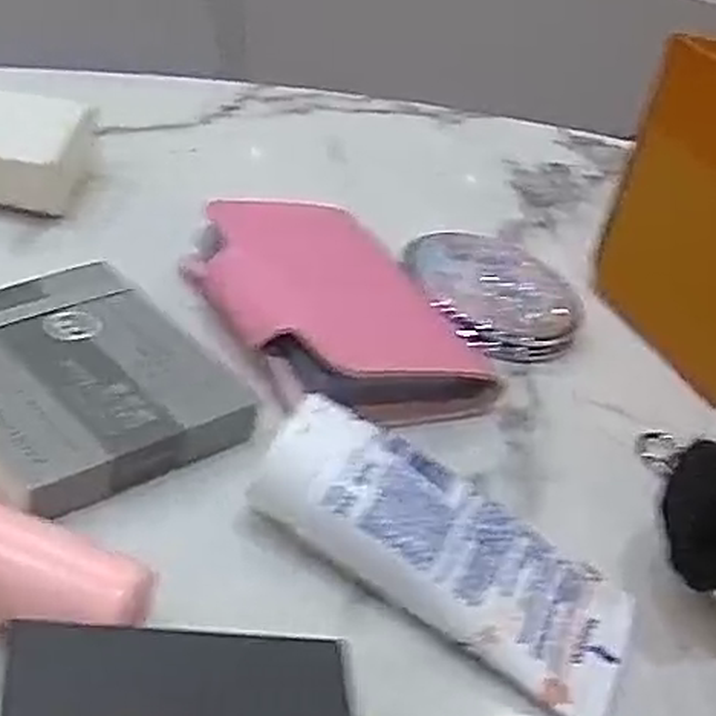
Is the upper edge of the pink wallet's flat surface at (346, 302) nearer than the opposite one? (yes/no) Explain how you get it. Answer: Normal (right, down, forward): [0.34, -0.79, -0.50]
Result: no
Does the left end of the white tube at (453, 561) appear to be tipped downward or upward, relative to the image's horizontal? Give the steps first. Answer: Ends: left (272, 435); right (629, 691)
Result: up
